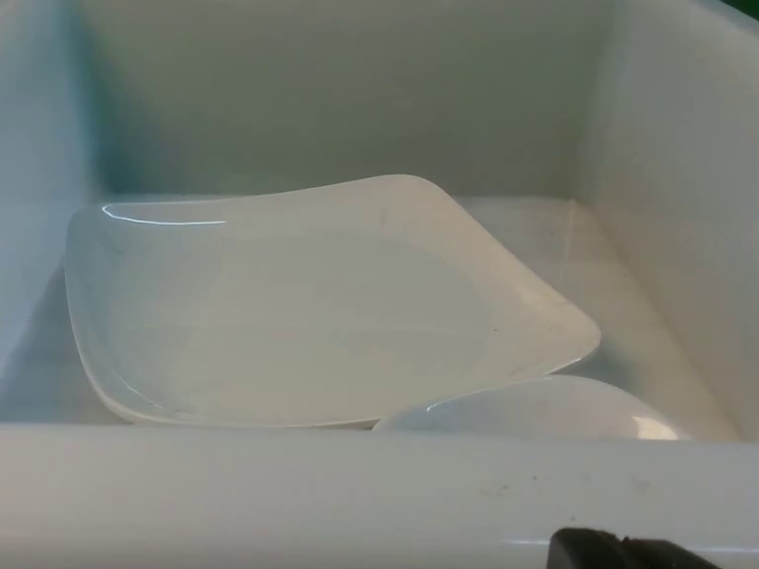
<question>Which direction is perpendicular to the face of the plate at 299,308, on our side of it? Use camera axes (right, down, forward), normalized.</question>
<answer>[0.08, -0.88, -0.48]</answer>
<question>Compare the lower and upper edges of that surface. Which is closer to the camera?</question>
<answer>lower</answer>
